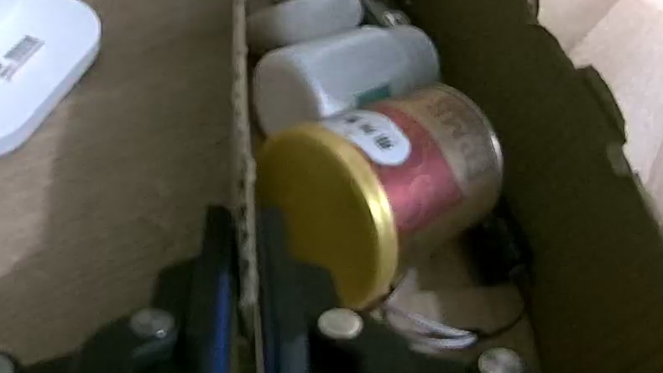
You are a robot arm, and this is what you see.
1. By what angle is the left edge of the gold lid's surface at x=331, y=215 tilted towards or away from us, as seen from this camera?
42° away
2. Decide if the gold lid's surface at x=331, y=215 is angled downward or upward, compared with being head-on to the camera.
Down
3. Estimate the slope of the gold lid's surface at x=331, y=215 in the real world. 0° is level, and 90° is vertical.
77°
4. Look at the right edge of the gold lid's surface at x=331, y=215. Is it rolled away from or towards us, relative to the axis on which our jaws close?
Towards
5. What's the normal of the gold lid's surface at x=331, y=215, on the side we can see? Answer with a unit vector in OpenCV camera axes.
[-0.64, 0.24, -0.73]
